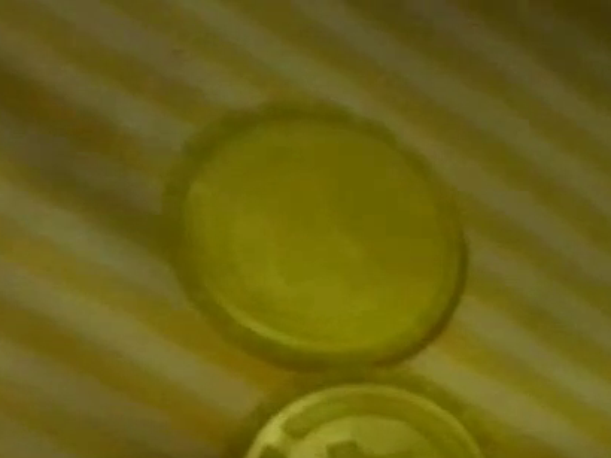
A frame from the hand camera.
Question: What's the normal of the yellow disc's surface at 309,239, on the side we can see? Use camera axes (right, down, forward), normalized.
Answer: [-0.08, -0.26, -0.96]

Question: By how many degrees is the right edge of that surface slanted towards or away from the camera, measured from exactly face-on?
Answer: Towards the camera by 5 degrees.

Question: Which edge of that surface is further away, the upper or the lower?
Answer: The upper edge.

